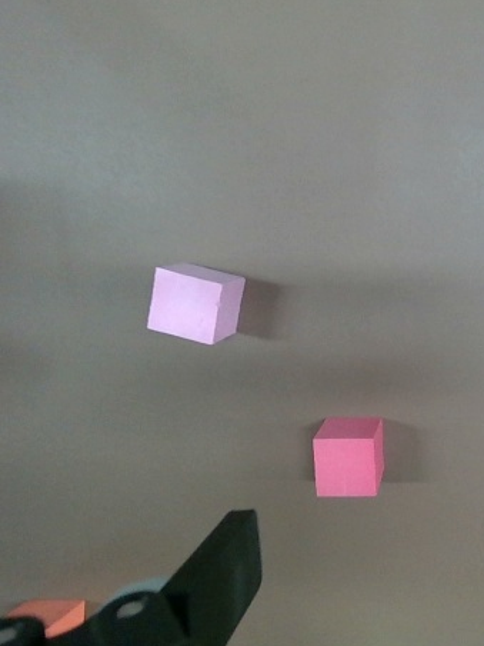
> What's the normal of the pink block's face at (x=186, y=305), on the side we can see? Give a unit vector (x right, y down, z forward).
(-0.37, 0.16, -0.91)
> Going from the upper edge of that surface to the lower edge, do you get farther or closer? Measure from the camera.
farther
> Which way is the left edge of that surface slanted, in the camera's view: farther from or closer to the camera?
farther
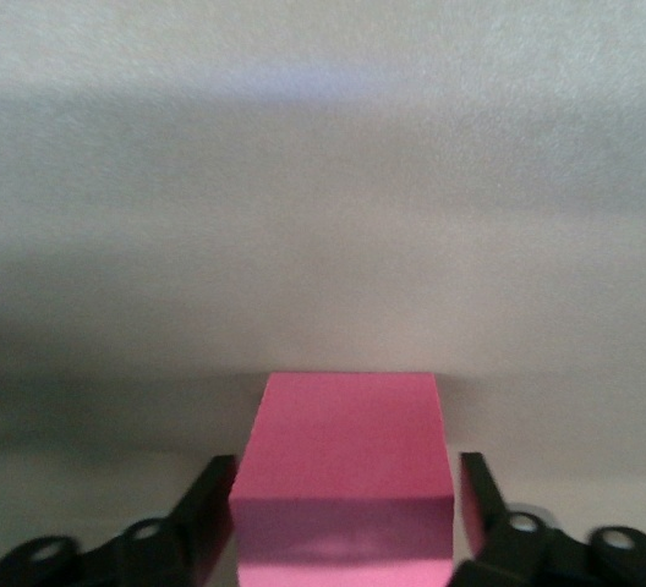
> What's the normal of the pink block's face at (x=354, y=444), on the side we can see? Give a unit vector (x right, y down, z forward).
(-0.04, -0.93, -0.37)
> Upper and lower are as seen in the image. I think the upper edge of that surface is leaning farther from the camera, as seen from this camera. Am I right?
yep
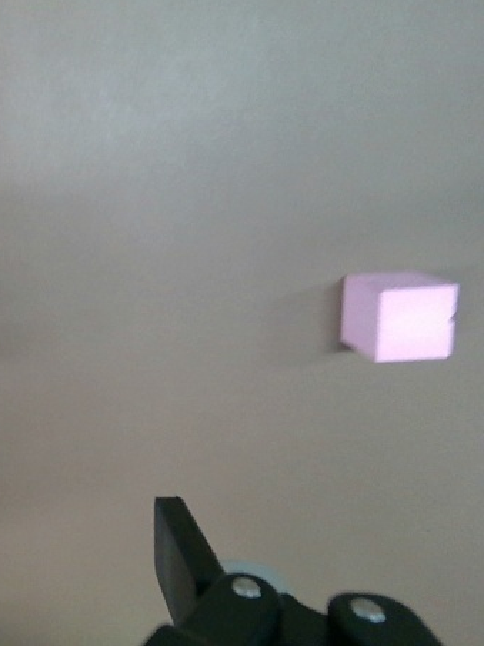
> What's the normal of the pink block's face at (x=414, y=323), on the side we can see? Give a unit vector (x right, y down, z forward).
(0.30, 0.28, -0.91)
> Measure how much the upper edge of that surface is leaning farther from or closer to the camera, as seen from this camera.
closer by 19 degrees
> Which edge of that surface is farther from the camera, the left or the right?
right
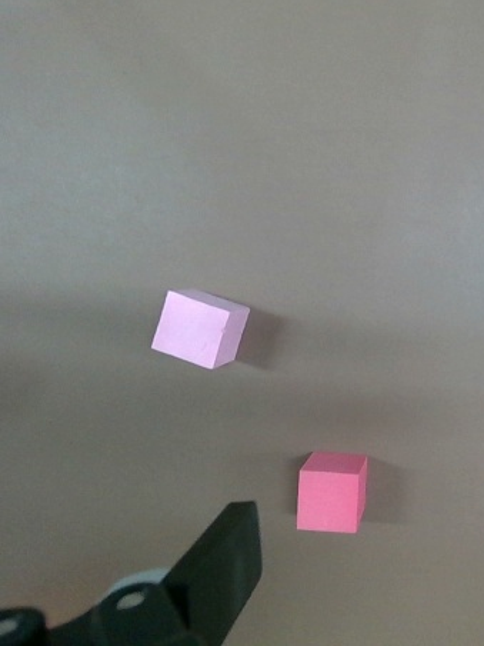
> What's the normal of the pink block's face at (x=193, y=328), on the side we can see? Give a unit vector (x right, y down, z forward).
(-0.36, 0.07, -0.93)
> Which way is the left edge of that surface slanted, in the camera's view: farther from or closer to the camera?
farther
